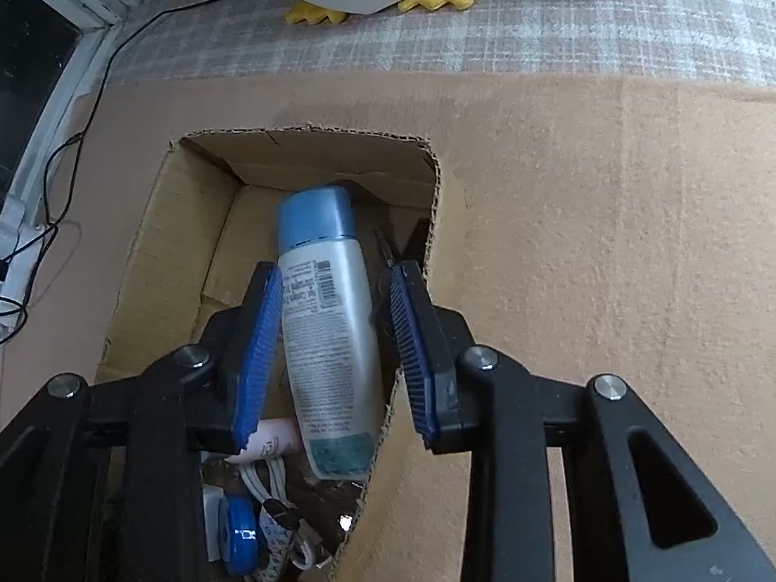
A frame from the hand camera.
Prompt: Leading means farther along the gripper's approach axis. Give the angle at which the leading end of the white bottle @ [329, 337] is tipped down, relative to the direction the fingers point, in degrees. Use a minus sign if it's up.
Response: -50

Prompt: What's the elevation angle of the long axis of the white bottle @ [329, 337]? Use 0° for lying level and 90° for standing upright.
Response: 6°

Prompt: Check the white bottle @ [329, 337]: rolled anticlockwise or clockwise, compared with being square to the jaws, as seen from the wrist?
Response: anticlockwise

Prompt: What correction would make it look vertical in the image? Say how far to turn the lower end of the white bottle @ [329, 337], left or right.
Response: turn it 8° left

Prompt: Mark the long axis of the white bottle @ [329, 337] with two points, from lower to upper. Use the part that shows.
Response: [351, 483] and [308, 188]

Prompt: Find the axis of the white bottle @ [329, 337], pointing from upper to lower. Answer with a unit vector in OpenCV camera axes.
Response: [0.18, 0.98, -0.13]

